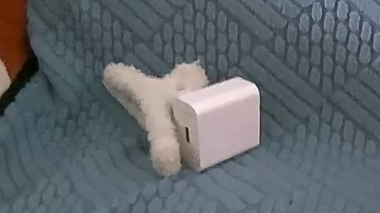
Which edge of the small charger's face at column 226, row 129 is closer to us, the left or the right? the left edge
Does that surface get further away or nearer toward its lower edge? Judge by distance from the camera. further away
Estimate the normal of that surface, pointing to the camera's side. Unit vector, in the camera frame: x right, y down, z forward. (0.53, 0.27, -0.80)
